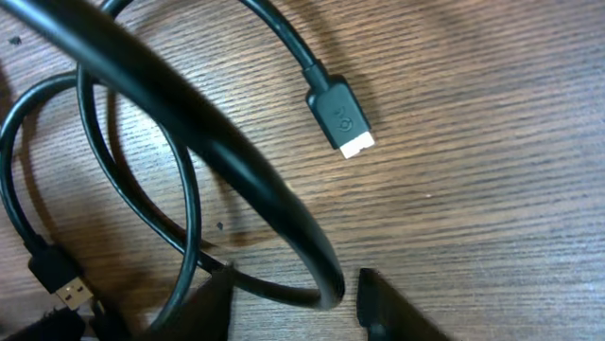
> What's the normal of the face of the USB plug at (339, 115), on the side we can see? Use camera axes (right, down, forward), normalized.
x=-0.09, y=0.27, z=-0.96
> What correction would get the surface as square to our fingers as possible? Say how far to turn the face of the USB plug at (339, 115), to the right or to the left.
turn it to the right by 5 degrees
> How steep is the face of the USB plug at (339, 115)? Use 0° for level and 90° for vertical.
6 degrees
